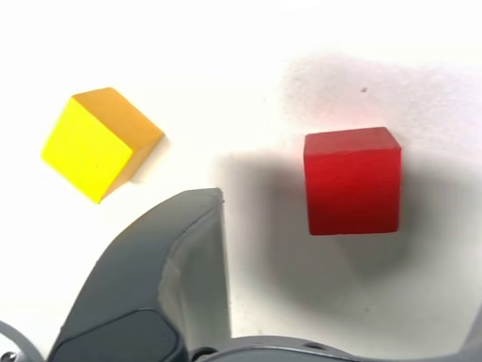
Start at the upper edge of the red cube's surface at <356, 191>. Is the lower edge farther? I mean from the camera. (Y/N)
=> Y
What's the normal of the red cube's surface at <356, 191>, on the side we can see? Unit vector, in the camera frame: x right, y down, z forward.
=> (-0.16, 0.35, -0.92)
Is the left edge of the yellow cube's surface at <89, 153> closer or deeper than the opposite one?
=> deeper
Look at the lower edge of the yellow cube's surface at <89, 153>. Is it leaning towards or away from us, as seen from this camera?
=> away
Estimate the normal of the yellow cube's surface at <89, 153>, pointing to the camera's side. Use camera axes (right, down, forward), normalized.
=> (-0.16, 0.34, -0.93)
